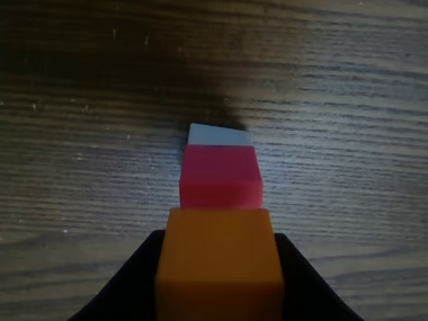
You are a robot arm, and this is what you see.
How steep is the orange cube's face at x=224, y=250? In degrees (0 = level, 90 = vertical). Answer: 85 degrees.
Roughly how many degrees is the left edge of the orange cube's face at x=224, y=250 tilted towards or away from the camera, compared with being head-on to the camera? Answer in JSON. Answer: {"direction": "away", "degrees": 1}
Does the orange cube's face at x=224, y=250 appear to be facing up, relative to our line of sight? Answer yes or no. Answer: Yes.
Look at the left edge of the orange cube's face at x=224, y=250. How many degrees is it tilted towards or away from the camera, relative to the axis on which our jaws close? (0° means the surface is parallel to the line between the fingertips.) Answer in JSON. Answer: {"direction": "away", "degrees": 3}
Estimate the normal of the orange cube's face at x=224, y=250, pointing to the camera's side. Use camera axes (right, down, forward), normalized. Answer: [-0.03, -0.85, -0.53]
